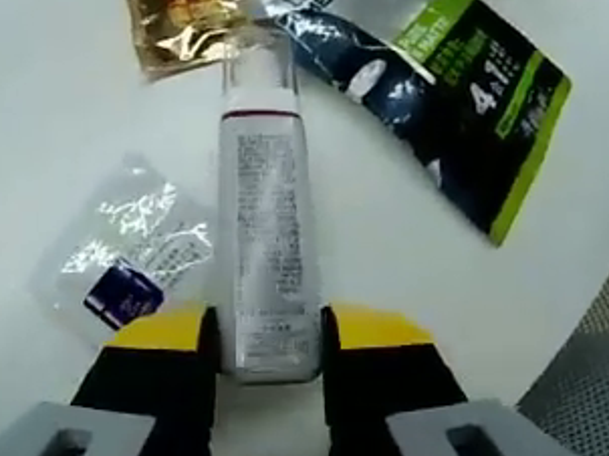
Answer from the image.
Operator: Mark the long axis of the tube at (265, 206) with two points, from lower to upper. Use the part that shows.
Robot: (270, 383) and (259, 26)
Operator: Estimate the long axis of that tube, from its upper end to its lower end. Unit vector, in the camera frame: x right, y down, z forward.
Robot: (0.07, 0.92, -0.39)
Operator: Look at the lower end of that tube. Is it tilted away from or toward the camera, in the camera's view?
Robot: Toward.
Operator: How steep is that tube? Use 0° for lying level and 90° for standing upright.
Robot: 11 deg.
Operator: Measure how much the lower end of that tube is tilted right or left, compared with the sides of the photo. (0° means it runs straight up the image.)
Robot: 2 deg right.
